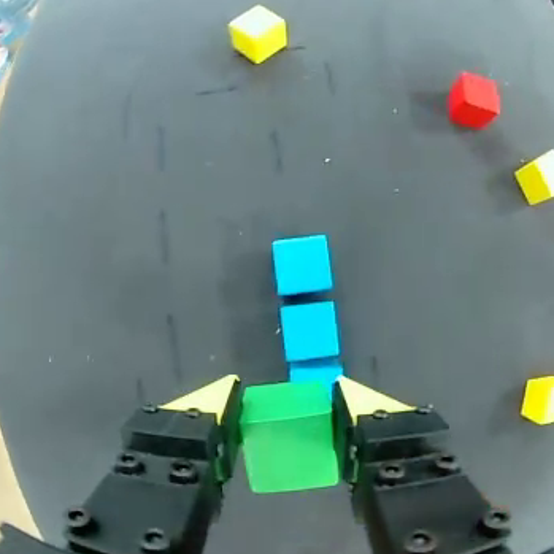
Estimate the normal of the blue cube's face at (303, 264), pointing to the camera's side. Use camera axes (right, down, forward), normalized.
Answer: (-0.04, -0.03, -1.00)
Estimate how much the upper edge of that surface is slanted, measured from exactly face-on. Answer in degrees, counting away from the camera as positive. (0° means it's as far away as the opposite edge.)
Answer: 4
